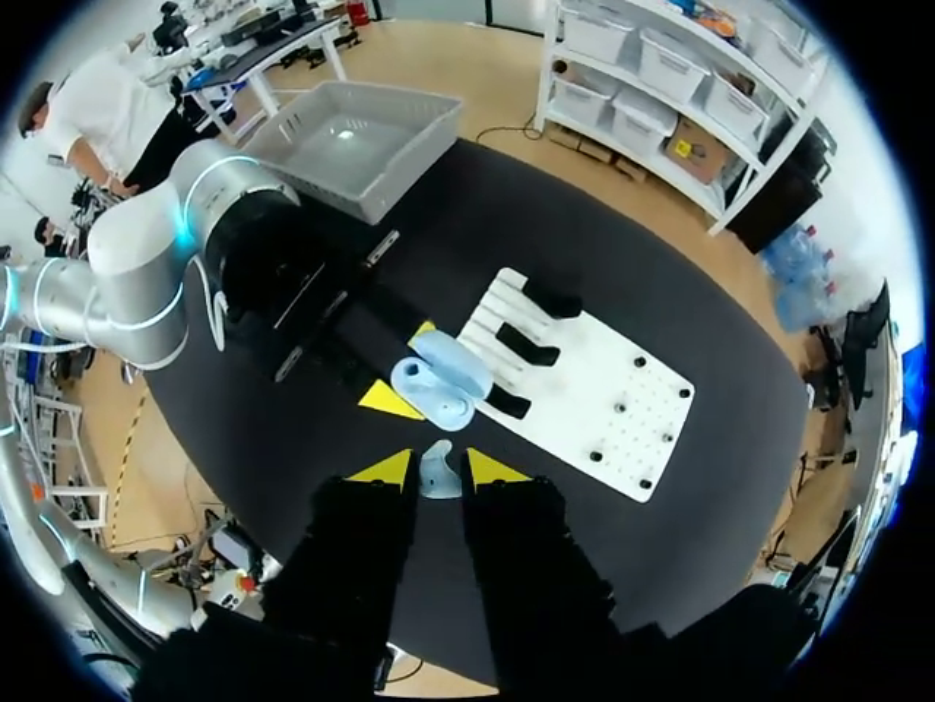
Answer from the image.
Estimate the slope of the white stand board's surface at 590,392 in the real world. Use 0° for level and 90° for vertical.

1 degree

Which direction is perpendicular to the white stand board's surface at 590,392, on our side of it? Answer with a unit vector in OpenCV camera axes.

x=-0.02, y=-0.22, z=-0.98

